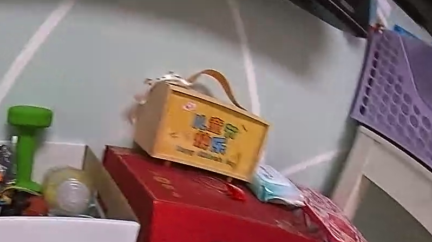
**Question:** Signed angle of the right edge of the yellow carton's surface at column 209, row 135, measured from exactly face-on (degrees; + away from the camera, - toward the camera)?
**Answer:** 27

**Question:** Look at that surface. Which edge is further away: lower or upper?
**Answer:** lower

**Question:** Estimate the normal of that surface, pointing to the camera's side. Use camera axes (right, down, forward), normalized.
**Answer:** (0.46, 0.23, -0.86)

